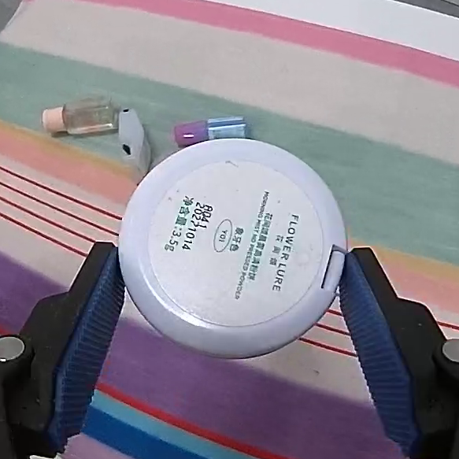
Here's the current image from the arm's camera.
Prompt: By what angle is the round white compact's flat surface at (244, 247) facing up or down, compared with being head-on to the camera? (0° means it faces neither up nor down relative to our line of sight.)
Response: up by 15°

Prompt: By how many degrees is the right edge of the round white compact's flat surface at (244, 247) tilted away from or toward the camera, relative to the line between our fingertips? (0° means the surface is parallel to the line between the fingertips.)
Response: toward by 1°

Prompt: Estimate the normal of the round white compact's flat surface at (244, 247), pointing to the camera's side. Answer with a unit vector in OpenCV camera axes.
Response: [-0.01, -0.30, -0.96]

